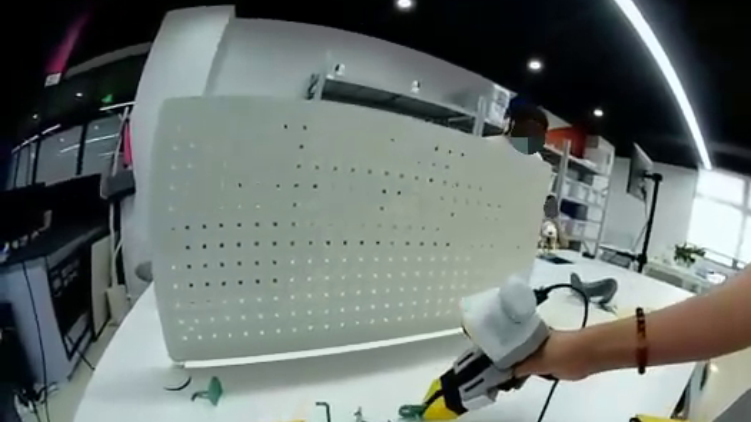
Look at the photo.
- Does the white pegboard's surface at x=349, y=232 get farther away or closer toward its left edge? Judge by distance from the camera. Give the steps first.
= Normal (right, down, forward): [0.35, 0.12, -0.93]
Result: Closer.
